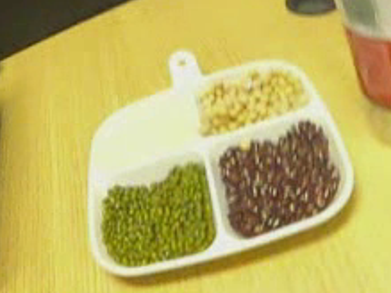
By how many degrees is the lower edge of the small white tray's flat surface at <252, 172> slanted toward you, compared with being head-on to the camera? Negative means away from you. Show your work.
Normal (right, down, forward): x=-0.35, y=-0.65, z=-0.67
Result: 40
